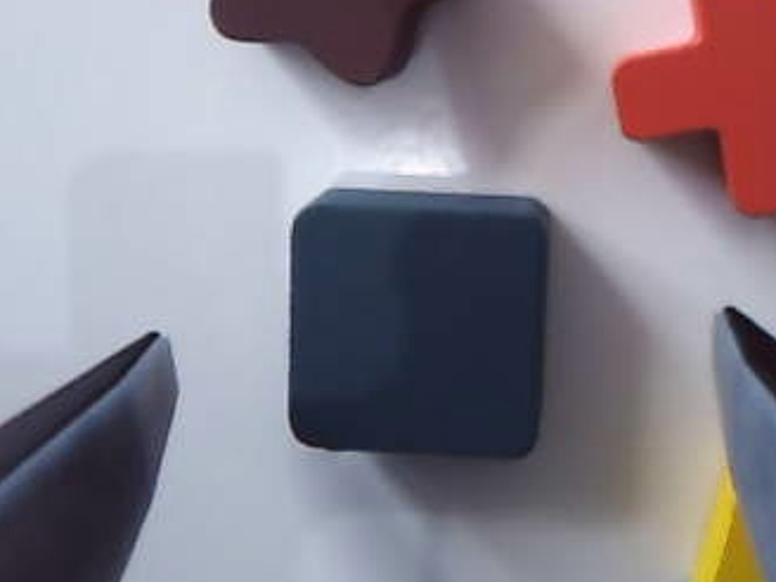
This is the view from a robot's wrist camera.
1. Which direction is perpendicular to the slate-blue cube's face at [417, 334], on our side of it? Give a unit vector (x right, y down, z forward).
[-0.17, 0.25, -0.95]
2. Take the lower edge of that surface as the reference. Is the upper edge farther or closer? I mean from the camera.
closer
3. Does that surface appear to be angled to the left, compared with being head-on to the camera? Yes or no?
yes
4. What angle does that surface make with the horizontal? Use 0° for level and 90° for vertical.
3 deg
